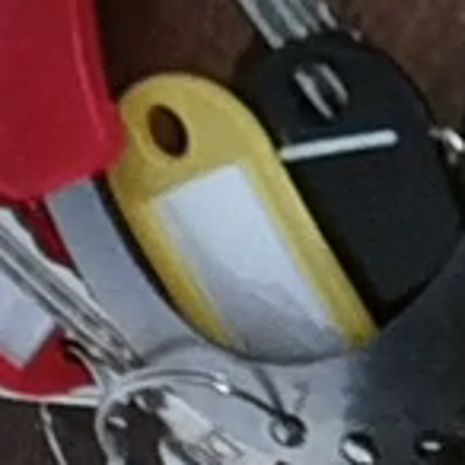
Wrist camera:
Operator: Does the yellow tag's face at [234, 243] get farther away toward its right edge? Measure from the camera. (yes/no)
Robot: No.
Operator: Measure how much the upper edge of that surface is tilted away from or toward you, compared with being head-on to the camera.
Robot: 20 deg toward me.
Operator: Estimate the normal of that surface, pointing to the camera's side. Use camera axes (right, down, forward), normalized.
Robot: [-0.30, 0.32, -0.90]
